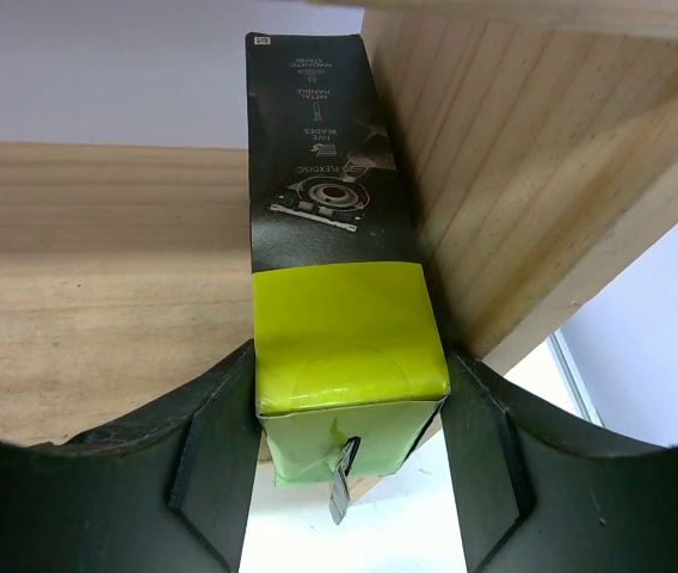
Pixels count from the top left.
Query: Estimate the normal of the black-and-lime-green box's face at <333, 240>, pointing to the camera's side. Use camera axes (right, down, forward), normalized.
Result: [0.06, -0.53, -0.85]
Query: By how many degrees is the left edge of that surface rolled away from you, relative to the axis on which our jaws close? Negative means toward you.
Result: -5
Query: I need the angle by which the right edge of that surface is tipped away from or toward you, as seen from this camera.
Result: away from me by 4 deg
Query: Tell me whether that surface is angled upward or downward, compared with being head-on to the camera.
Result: upward
